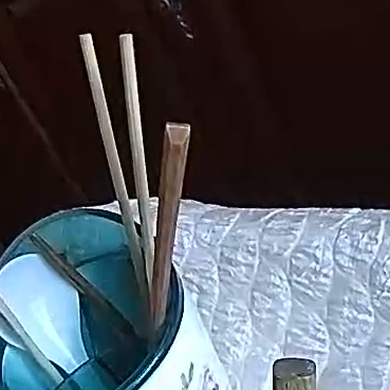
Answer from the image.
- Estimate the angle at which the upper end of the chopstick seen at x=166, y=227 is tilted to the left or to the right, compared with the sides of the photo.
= Right by 6°
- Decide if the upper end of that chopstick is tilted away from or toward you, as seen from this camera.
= Toward
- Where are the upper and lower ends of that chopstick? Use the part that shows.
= x=177, y=123 and x=157, y=331
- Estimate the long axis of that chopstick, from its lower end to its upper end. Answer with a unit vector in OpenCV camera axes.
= (0.11, -0.91, -0.41)
